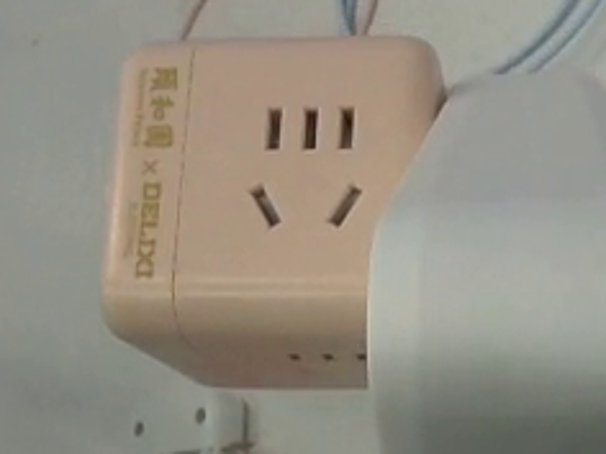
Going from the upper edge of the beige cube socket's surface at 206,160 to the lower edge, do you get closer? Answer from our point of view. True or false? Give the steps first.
Normal (right, down, forward): x=-0.27, y=-0.35, z=-0.89
Result: true
